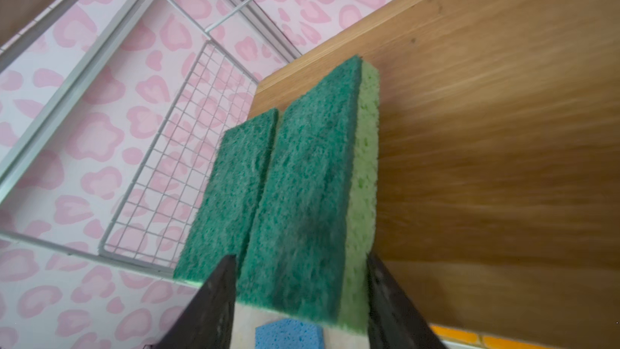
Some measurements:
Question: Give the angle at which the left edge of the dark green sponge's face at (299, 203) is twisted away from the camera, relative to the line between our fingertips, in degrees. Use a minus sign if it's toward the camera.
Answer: 51

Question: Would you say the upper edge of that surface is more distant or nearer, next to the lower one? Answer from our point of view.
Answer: More distant

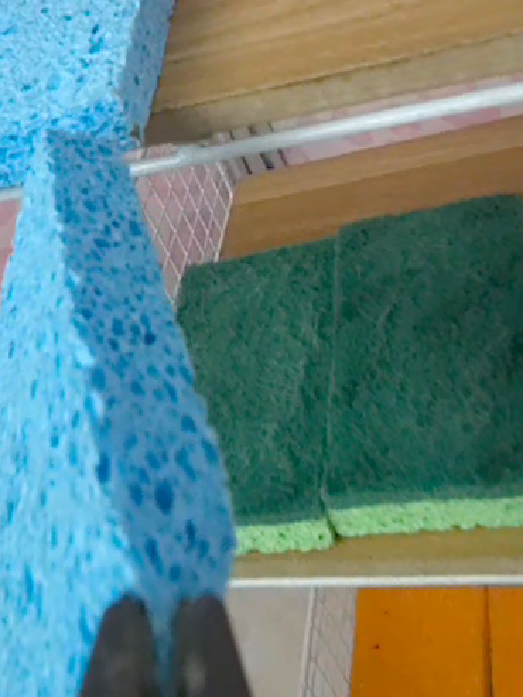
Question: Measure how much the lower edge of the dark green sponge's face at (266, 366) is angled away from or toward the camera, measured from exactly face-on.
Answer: Toward by 41°

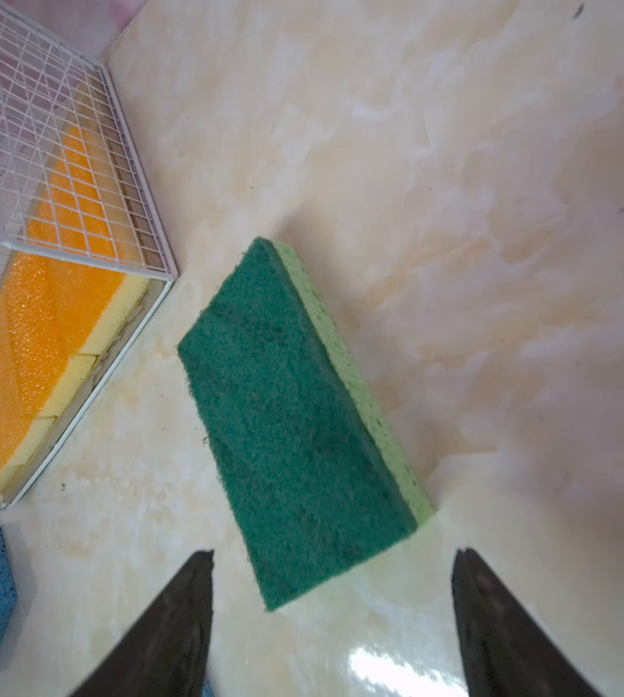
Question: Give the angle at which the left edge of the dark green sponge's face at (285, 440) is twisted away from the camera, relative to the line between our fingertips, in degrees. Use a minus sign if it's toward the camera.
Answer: 37

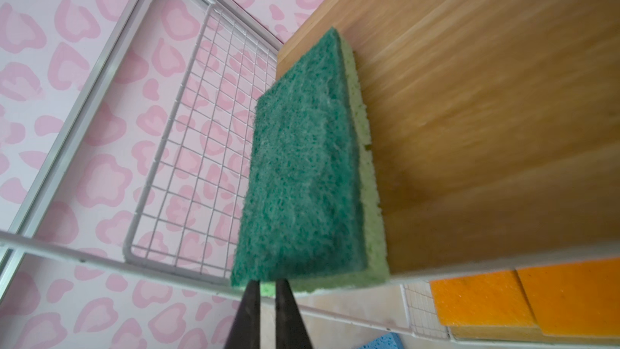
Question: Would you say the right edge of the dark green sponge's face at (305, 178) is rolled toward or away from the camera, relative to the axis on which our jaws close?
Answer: Toward

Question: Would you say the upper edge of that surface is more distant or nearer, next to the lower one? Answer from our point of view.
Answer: More distant

